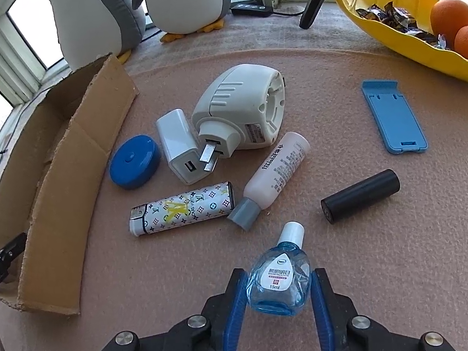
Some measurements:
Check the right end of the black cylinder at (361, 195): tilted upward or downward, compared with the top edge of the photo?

Up.

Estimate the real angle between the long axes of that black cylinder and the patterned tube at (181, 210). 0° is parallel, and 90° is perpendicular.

11°.

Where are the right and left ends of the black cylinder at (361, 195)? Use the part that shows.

(397, 177) and (324, 213)

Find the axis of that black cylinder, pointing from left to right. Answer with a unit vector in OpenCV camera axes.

(0.91, -0.42, -0.06)

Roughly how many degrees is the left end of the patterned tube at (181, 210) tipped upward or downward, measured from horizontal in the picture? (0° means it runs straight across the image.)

Down by 16°.

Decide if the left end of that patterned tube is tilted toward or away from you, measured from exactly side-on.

Away.

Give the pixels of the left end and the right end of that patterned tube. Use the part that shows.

(128, 226) and (234, 195)

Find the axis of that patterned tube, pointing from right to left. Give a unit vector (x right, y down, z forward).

(-0.95, 0.26, 0.16)

